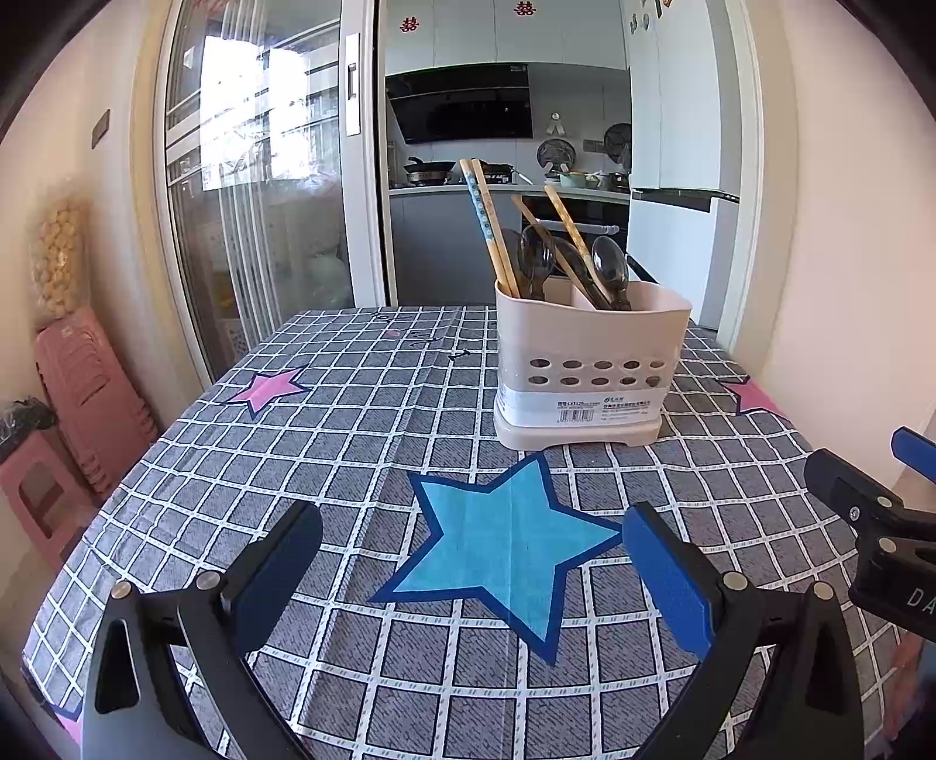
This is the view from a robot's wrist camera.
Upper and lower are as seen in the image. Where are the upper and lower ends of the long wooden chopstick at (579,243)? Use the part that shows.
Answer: (547,184) and (607,304)
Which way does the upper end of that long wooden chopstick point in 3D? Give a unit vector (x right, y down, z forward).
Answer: x=-0.39, y=-0.92, z=0.00
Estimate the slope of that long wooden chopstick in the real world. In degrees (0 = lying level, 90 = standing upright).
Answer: 53°
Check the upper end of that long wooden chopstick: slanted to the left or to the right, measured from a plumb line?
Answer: to the left
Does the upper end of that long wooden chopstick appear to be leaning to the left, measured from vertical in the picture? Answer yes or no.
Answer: yes
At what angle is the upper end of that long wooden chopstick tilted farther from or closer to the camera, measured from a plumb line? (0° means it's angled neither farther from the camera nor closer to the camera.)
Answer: farther from the camera by 23°
